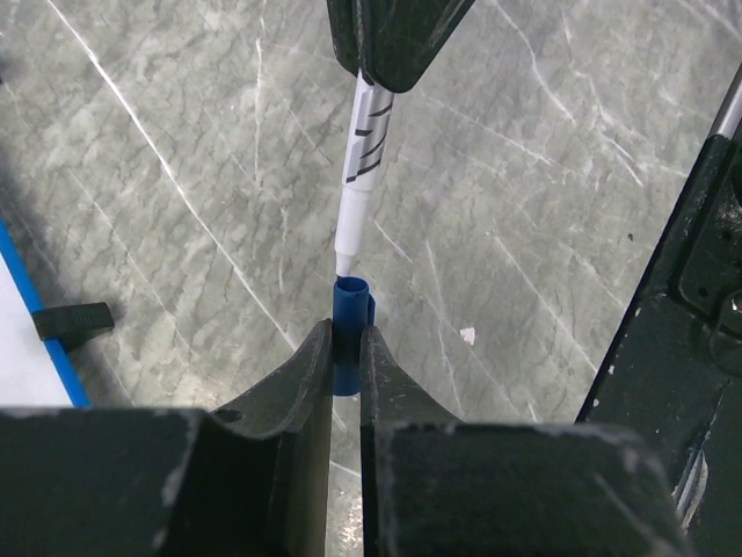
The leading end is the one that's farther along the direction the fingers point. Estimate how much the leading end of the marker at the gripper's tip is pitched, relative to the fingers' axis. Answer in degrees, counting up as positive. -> 72
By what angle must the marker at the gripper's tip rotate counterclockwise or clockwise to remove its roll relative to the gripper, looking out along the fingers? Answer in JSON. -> {"turn": "counterclockwise", "degrees": 11}
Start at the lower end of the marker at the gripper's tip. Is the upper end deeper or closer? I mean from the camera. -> closer
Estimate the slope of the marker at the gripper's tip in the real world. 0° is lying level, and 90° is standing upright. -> 45 degrees
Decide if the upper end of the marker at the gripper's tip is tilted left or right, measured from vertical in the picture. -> right
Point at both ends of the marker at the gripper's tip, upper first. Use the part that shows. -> x=379, y=76 and x=340, y=277
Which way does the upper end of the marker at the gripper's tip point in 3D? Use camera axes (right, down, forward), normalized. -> (0.19, -0.83, -0.52)
